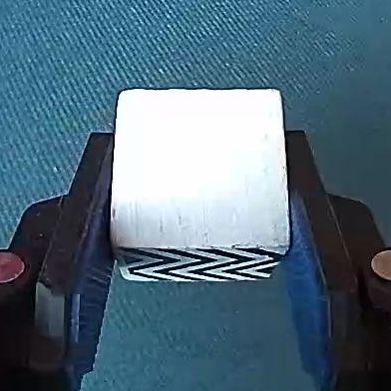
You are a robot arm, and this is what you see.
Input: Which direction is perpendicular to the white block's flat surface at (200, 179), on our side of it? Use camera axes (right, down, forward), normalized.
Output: (0.02, -0.28, -0.96)
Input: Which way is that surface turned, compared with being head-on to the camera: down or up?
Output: Up
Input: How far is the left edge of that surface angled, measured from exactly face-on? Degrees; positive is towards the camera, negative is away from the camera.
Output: 2
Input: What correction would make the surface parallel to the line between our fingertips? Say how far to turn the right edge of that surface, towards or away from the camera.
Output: Turn it towards the camera by 1°
